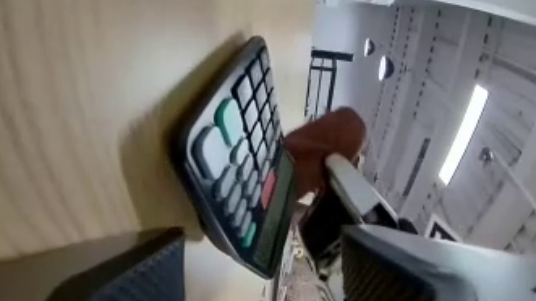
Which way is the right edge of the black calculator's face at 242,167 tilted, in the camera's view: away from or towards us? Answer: Away from us
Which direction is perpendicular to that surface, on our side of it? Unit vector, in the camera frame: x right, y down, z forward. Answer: (0.93, 0.07, -0.35)
